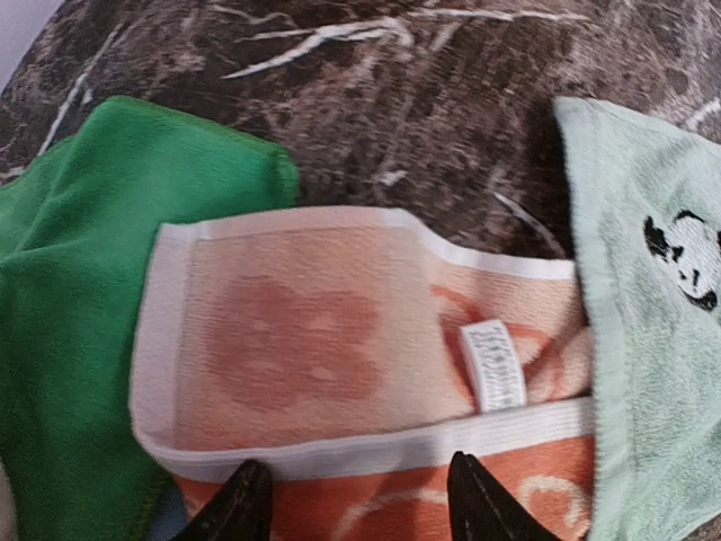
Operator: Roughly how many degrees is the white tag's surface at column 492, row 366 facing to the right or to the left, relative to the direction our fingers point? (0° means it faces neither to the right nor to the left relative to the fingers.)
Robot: Right by 5°
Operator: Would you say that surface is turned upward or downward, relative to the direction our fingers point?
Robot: Up
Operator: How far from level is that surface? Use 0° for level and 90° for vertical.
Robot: 19°
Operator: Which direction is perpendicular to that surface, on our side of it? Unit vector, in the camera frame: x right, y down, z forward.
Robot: (0.07, -0.31, -0.95)
